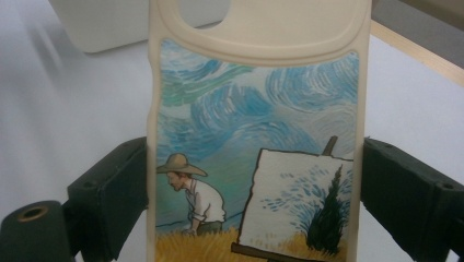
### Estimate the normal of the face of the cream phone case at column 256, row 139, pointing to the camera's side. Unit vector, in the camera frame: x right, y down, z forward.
[0.03, 0.00, -1.00]

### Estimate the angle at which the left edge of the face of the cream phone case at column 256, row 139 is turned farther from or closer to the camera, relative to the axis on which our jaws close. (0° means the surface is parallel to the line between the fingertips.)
1 deg closer

